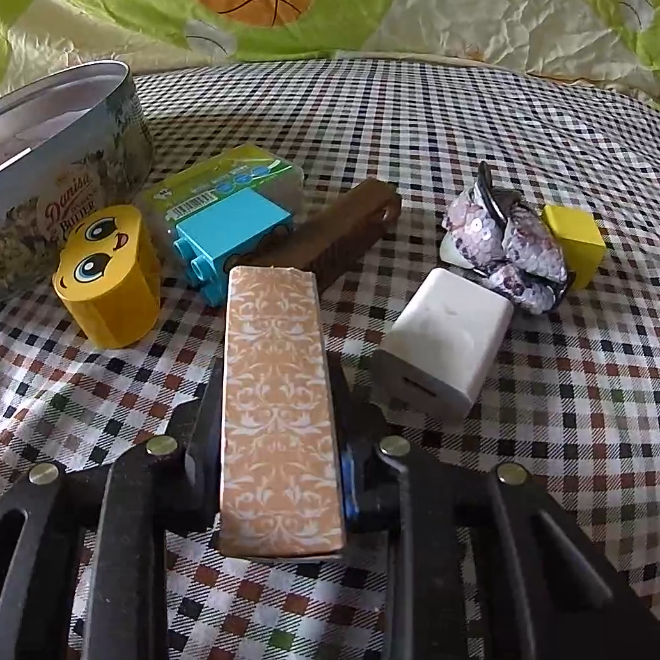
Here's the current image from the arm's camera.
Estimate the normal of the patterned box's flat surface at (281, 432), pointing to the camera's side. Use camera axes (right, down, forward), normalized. (0.14, -0.57, -0.81)
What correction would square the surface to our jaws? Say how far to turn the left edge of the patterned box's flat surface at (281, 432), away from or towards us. turn it away from us by 2°
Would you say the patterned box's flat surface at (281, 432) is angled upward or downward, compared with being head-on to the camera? up
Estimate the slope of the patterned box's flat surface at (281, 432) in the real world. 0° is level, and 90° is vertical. 8°
